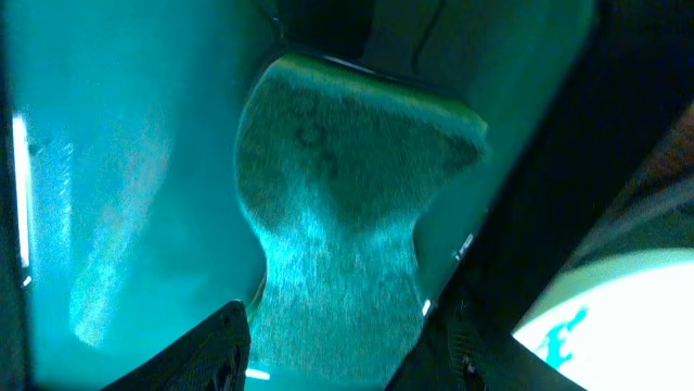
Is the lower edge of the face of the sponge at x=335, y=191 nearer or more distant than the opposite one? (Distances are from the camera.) More distant.
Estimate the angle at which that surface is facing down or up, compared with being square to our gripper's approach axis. 5 degrees down.
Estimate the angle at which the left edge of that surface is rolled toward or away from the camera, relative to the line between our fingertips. 1 degree toward.
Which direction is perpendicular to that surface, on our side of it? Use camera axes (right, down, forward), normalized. [0.01, 0.52, -0.85]
